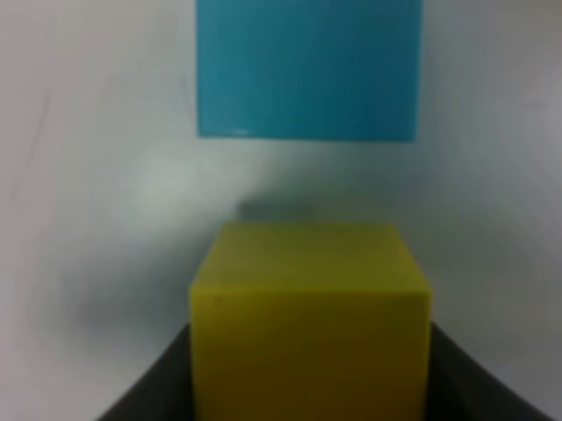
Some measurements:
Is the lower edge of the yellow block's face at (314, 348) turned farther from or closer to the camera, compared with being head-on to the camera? Farther from the camera.
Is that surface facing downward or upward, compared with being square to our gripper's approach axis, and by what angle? Upward by 9 degrees.
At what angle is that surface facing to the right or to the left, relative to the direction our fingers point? To the left by 4 degrees.
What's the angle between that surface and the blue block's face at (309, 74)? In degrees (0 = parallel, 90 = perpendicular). 9 degrees.
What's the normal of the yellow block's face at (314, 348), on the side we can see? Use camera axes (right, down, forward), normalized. [-0.04, 0.24, -0.97]
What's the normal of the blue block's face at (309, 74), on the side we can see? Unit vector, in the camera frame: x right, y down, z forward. [-0.03, 0.08, -1.00]
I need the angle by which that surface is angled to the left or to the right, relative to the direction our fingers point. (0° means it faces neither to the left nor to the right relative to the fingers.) To the left by 4 degrees.
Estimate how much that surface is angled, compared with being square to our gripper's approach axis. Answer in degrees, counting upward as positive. 18
